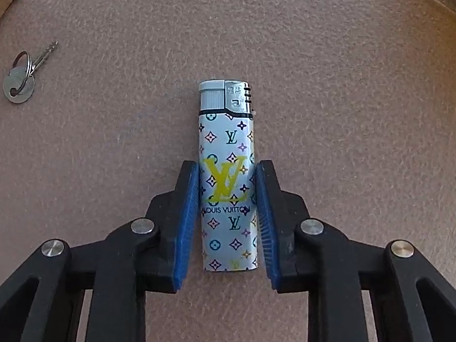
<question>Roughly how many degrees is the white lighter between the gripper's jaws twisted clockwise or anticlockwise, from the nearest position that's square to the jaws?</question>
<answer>Anticlockwise by 3°</answer>
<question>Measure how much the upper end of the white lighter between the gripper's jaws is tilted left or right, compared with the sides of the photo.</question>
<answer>Left by 2°</answer>
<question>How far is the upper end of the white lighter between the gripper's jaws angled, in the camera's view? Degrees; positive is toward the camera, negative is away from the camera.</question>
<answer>0</answer>
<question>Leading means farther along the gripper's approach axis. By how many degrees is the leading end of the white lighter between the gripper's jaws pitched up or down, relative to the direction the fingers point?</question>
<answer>Up by 60°</answer>
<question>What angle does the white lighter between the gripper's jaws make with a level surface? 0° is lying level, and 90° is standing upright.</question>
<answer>2°</answer>
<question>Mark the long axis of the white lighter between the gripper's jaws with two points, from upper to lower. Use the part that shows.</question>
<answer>column 225, row 79 and column 233, row 271</answer>
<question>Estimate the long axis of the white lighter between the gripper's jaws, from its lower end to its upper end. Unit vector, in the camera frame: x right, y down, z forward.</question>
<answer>(-0.04, -1.00, 0.01)</answer>
